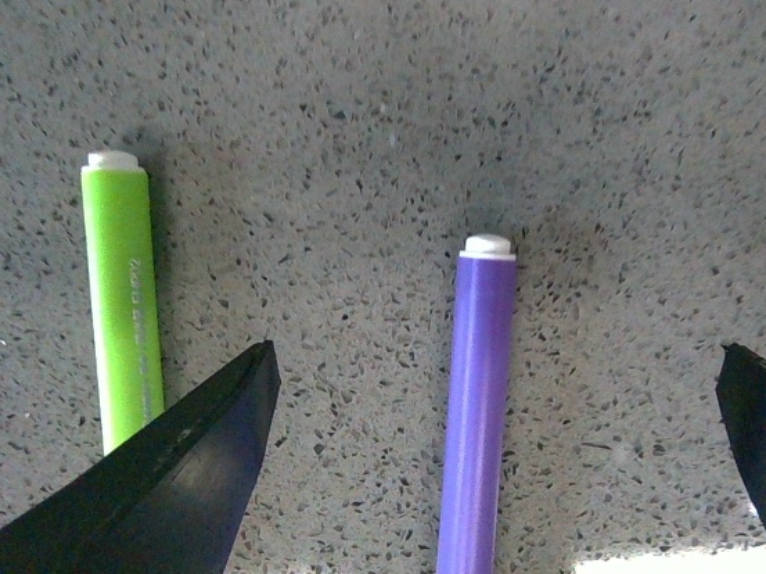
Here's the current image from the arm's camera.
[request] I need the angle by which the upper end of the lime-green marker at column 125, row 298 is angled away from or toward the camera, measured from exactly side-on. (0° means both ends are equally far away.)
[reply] 4° toward the camera.
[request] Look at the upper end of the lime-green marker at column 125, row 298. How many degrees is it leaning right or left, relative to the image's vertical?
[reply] 5° left.
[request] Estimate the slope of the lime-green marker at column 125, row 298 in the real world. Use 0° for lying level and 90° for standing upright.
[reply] 1°.
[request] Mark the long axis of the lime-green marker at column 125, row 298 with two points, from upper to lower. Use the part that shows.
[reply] column 112, row 151 and column 138, row 447
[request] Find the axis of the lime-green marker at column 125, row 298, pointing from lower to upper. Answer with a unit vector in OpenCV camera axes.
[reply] x=-0.08, y=-0.99, z=-0.08
